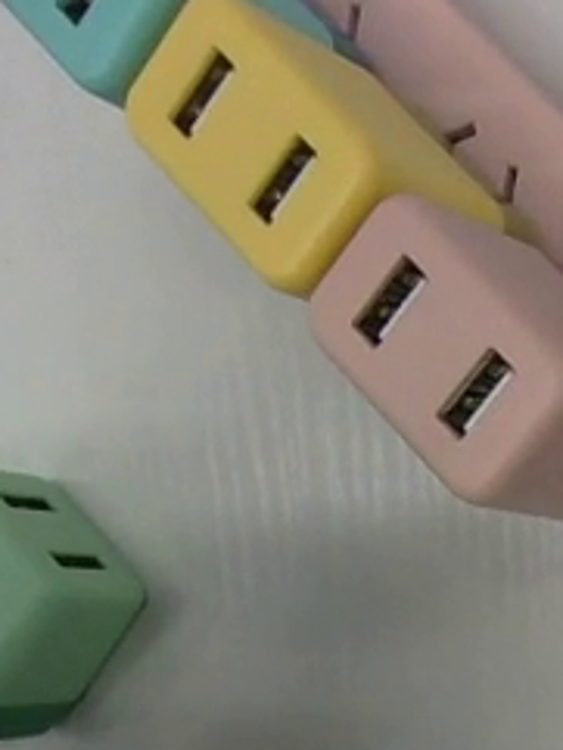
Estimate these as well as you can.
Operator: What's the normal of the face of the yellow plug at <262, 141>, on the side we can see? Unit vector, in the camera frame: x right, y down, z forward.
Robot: x=-0.64, y=-0.13, z=-0.76
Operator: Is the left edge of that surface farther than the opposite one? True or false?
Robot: true
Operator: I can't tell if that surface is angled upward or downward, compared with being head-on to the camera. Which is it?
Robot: up
